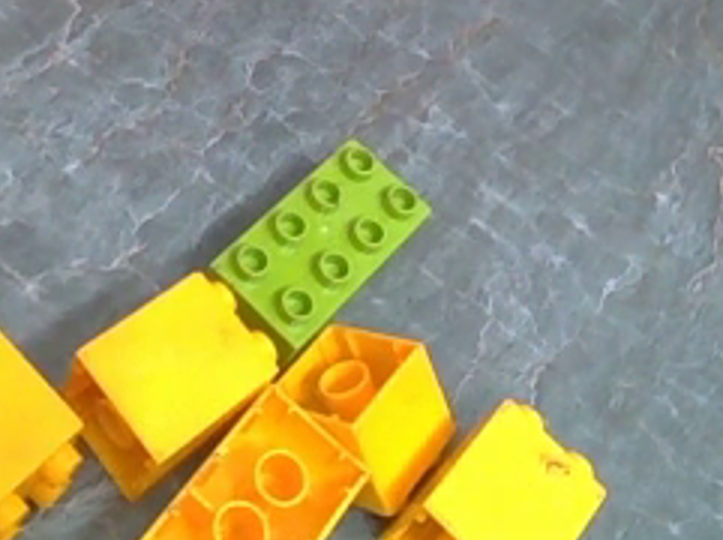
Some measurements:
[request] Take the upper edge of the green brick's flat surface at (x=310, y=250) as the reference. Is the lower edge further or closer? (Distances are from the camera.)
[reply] Closer
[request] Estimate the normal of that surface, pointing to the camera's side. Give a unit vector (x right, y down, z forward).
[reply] (0.32, -0.45, -0.83)
